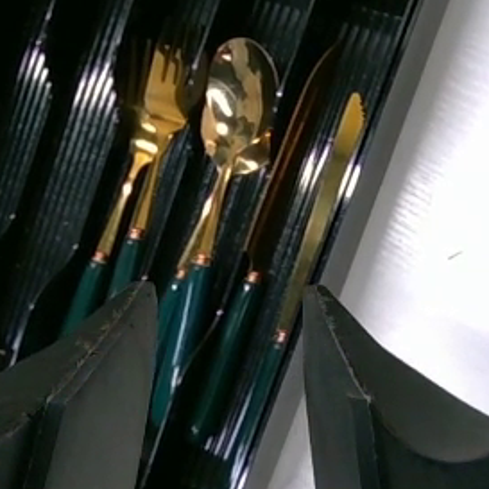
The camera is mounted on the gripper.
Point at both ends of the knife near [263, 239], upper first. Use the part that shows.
[325, 39] and [200, 442]

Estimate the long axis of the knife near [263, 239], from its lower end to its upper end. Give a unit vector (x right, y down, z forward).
[0.30, -0.95, -0.07]

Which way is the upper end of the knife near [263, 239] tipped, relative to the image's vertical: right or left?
right

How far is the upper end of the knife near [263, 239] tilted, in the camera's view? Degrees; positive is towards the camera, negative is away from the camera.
4

